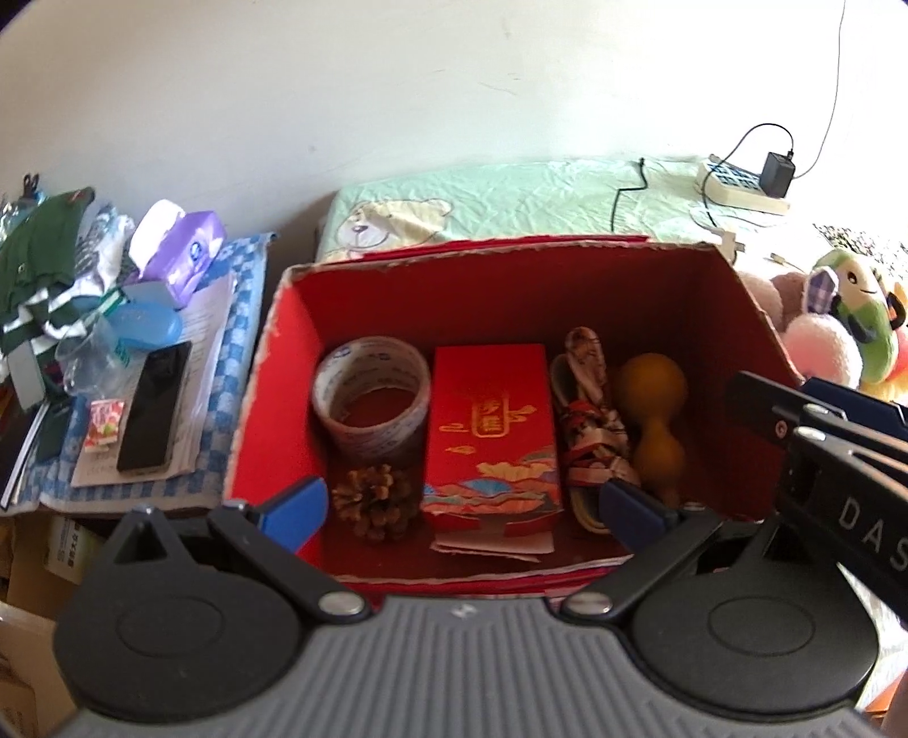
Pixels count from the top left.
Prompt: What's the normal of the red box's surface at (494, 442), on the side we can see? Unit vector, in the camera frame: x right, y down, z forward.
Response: x=-0.07, y=-0.62, z=-0.78

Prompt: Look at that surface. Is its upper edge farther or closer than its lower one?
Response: farther

